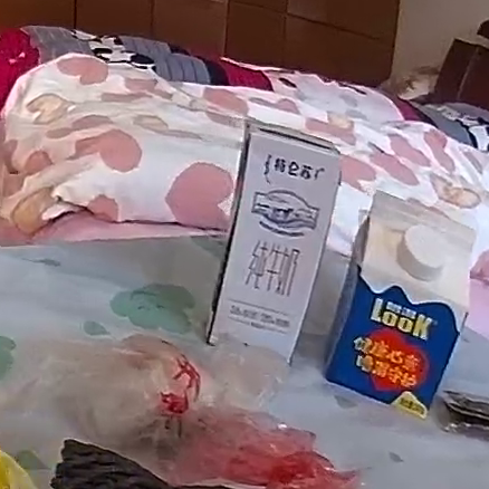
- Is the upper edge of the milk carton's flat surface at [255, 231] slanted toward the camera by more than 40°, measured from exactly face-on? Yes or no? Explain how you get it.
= Normal (right, down, forward): [0.03, 0.33, -0.94]
Result: No
